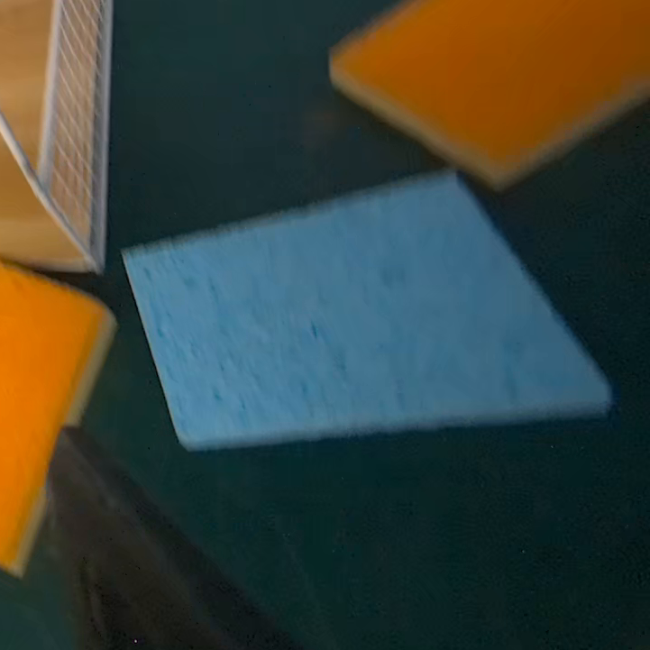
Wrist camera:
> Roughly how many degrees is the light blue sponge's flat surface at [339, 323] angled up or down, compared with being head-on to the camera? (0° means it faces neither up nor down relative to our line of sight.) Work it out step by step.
Normal (right, down, forward): (-0.05, -0.31, -0.95)
Result: up by 18°
